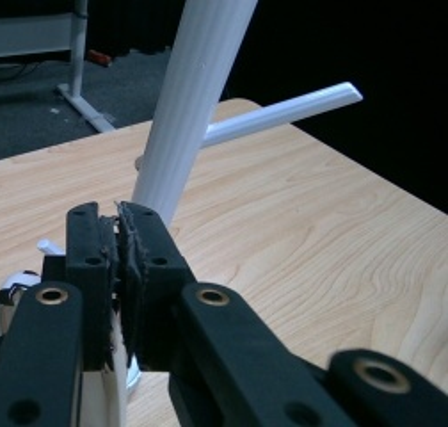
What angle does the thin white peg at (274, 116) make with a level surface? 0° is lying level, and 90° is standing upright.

32 degrees

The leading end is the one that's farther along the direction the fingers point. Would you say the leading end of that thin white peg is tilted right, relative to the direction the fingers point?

No

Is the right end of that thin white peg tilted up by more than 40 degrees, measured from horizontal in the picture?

No

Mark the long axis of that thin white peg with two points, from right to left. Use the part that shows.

(361, 88) and (201, 139)

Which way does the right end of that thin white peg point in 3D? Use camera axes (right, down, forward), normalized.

(0.97, -0.25, -0.04)

